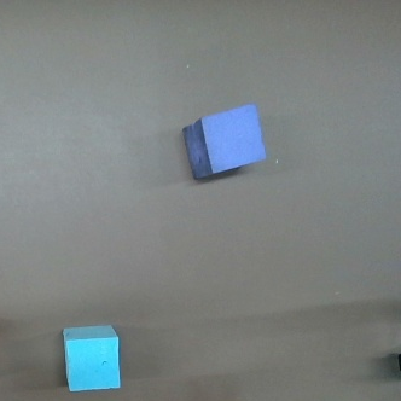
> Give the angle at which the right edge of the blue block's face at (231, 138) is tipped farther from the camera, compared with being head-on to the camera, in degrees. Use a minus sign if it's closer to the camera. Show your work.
Normal (right, down, forward): (0.31, -0.01, -0.95)
Result: 21
